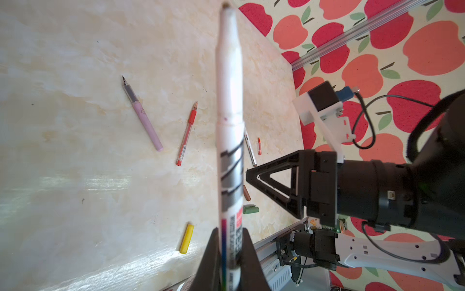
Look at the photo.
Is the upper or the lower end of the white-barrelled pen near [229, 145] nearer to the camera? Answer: upper
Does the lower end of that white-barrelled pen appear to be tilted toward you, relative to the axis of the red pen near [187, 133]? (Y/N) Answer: N
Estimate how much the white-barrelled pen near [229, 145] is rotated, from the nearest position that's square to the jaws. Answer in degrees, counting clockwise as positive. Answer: -1
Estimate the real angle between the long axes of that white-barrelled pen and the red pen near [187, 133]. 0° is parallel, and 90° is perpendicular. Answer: 39 degrees
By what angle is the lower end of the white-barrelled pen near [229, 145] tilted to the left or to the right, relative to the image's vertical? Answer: right by 1 degree
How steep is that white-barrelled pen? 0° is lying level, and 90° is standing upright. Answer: 20 degrees
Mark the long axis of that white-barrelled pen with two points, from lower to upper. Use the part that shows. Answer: [231, 290] and [228, 3]
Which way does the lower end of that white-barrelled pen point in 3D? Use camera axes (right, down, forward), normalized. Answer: x=0.01, y=0.97, z=0.25
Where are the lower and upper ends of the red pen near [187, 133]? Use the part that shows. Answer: [177, 165] and [196, 101]
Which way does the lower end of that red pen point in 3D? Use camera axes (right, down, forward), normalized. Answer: x=-0.16, y=0.90, z=-0.40
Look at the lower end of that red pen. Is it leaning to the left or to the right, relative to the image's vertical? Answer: left
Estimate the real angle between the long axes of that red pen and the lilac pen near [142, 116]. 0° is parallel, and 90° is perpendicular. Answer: 50 degrees
